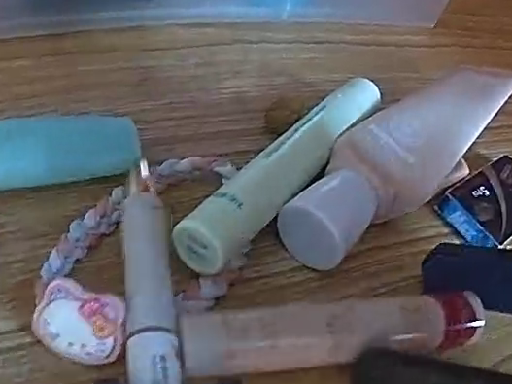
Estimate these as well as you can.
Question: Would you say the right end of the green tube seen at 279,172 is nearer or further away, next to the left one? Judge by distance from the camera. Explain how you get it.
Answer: Ends: right 371,80; left 186,264
Axis, left to right (right, down, forward): [0.54, -0.53, 0.65]
Result: further away

